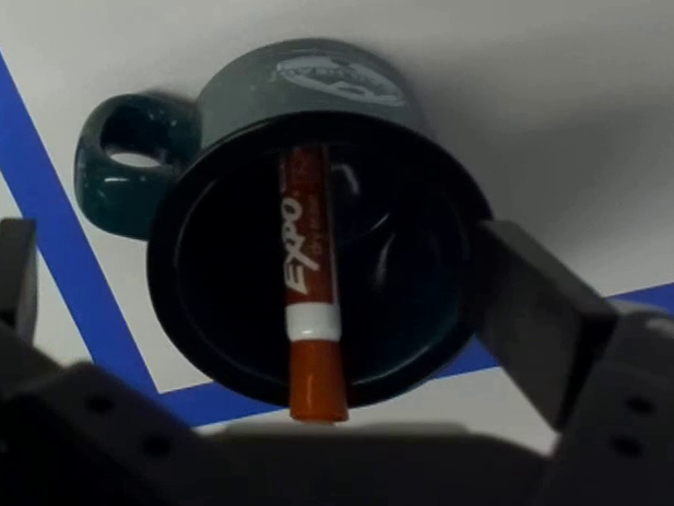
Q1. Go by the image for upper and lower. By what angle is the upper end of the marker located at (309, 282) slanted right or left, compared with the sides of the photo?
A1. 4° left

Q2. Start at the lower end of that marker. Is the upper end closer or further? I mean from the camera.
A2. Further

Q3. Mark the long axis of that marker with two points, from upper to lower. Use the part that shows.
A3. (301, 147) and (319, 424)

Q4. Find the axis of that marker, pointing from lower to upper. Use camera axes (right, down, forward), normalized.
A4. (-0.06, -0.95, 0.30)

